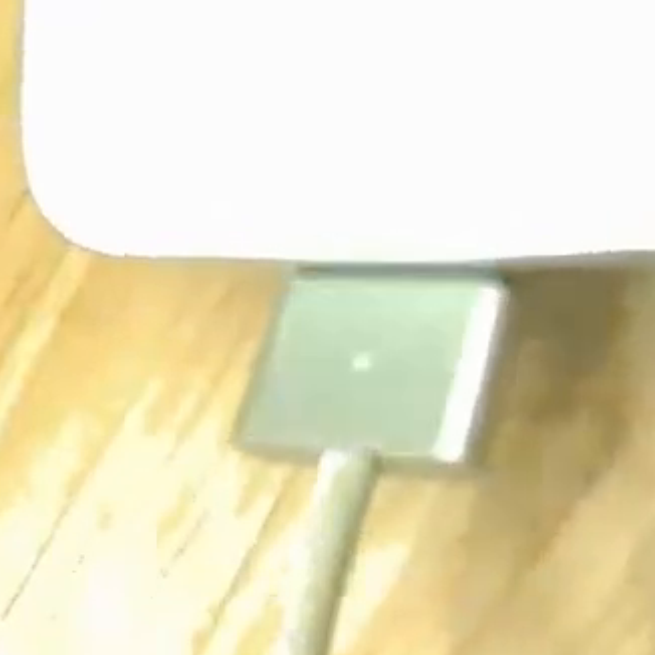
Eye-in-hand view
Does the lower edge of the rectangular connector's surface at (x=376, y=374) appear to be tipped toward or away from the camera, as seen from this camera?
Toward the camera
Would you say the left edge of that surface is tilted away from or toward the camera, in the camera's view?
Away from the camera
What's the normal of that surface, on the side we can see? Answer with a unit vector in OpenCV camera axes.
(-0.41, -0.23, -0.88)
